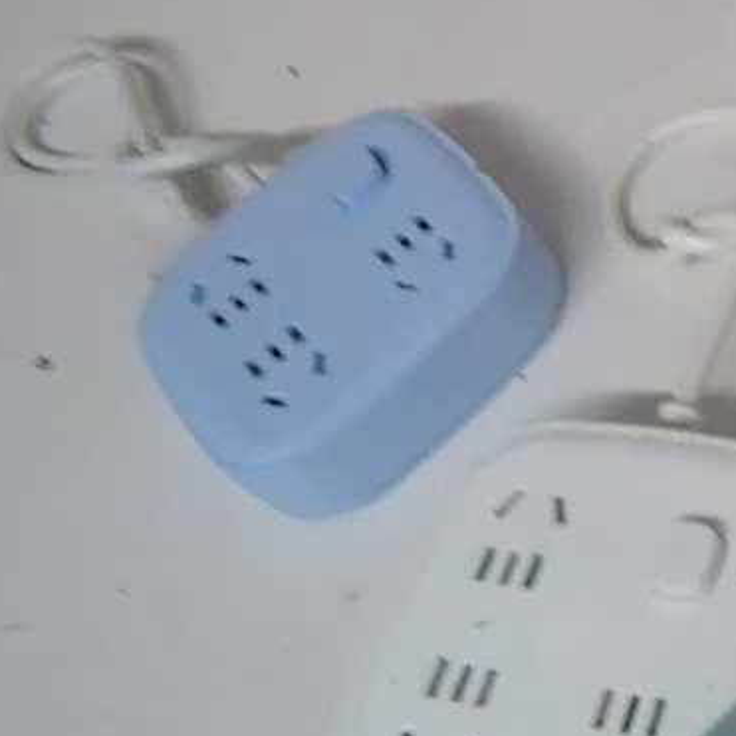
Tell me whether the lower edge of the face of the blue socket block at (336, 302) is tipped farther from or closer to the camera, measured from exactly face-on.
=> closer
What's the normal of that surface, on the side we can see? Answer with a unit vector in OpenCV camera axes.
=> (-0.53, -0.51, -0.68)
